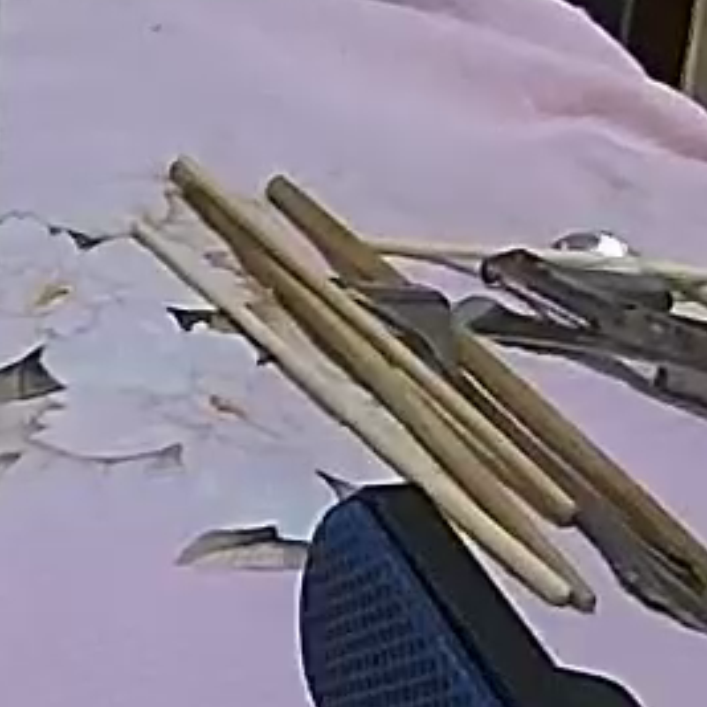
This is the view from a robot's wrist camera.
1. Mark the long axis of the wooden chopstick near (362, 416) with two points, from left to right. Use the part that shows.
(139, 218) and (579, 615)
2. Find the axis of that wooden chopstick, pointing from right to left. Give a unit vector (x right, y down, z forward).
x=-0.54, y=-0.45, z=0.71
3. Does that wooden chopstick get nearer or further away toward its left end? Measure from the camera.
Further away
